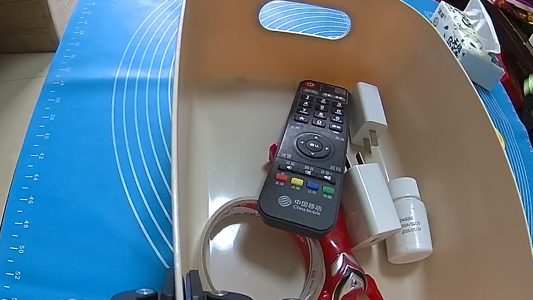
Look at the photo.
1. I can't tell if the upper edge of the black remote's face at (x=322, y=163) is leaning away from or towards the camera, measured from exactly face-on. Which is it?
away from the camera
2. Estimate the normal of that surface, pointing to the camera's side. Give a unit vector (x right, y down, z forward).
(0.08, -0.73, -0.68)
